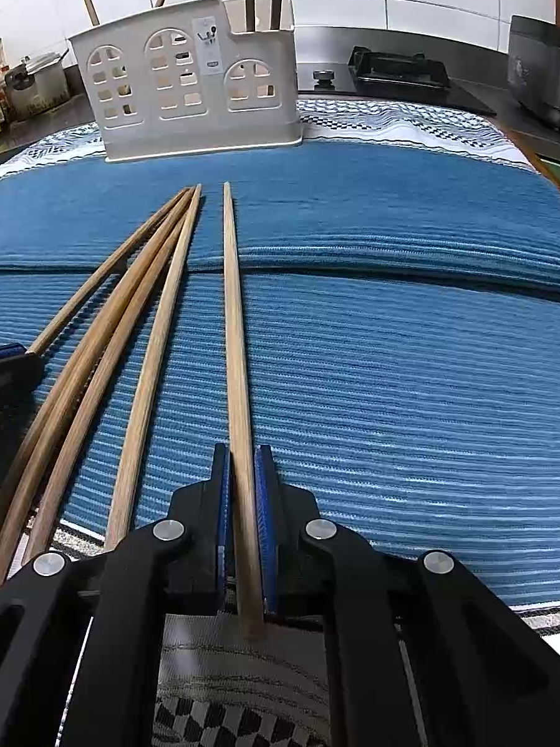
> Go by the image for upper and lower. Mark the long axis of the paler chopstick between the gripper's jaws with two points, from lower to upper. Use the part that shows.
253,638 and 225,182
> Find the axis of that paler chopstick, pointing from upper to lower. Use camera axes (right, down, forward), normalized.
[0.11, 0.82, -0.55]
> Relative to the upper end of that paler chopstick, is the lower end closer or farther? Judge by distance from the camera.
Closer.
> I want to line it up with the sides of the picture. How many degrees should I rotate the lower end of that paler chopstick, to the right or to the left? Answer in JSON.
{"turn": "left", "degrees": 3}
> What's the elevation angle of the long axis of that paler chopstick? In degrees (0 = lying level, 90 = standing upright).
1 degree.
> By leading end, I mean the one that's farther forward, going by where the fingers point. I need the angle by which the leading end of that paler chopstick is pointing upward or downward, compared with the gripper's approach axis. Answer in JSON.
{"direction": "up", "degrees": 39}
